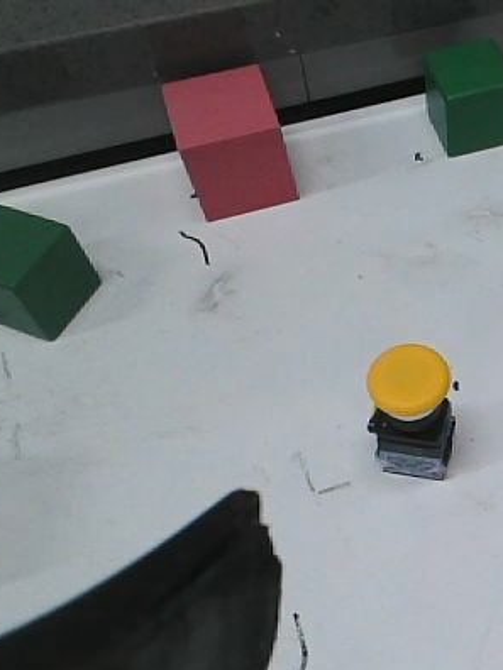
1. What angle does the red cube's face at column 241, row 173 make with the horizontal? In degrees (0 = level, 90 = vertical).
89°
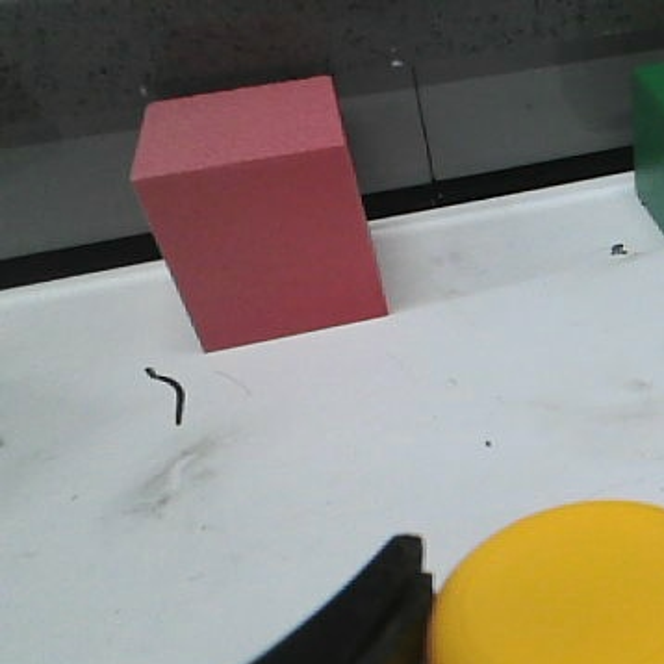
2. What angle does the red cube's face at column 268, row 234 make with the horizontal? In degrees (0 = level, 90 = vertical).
90°
